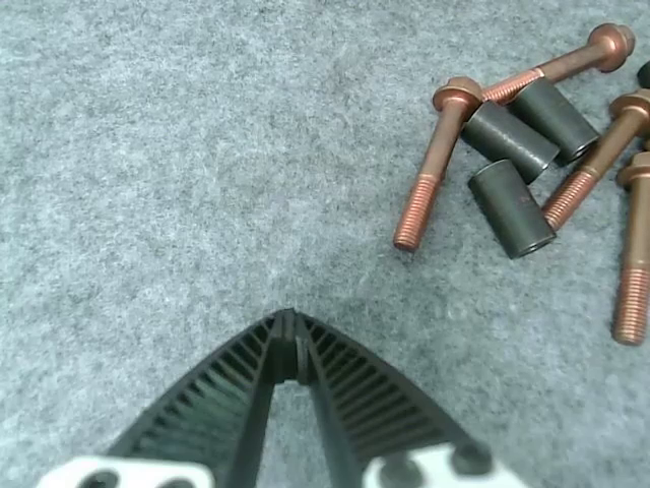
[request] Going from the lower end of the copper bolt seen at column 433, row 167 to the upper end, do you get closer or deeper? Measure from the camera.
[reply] deeper
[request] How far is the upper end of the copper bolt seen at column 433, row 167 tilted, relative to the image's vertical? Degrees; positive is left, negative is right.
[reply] -20
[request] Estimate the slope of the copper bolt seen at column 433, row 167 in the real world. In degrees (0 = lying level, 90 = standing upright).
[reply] 1 degree
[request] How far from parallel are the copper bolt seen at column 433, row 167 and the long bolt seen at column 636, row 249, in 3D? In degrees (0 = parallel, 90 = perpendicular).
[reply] 8 degrees
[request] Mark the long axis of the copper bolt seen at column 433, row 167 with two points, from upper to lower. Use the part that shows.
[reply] column 465, row 77 and column 403, row 250
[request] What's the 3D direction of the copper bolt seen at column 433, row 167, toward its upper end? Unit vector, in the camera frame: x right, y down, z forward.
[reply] [0.37, -0.87, 0.32]
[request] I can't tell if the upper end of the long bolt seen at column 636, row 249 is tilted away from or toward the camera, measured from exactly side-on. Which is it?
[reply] away
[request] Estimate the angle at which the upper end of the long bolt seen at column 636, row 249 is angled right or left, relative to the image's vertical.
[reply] right by 2 degrees
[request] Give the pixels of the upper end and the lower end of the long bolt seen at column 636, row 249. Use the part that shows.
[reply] column 639, row 152 and column 632, row 345
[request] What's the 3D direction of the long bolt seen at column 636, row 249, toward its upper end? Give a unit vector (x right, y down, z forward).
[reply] [0.24, -0.92, 0.31]
